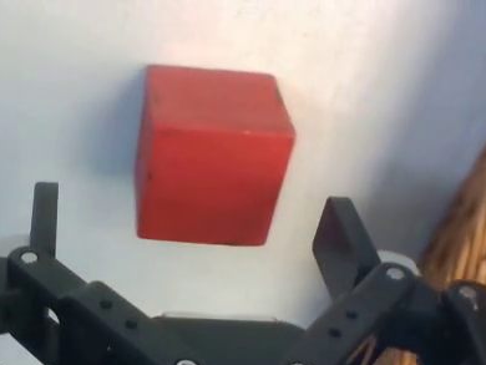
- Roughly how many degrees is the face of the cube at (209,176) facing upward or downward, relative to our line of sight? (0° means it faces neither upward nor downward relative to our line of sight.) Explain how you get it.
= Normal (right, down, forward): x=0.10, y=0.52, z=-0.85
Result: 31° downward
